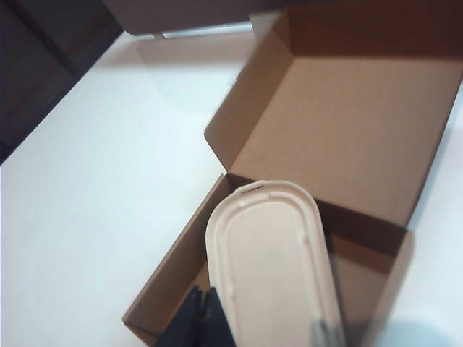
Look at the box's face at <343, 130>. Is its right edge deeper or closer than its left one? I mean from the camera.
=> closer
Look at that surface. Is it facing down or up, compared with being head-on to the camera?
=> up
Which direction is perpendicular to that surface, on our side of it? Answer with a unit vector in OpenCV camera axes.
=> [-0.45, -0.48, -0.75]
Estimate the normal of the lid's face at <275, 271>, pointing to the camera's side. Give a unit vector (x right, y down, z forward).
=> [-0.52, -0.31, -0.79]
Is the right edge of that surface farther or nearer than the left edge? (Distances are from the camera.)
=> nearer
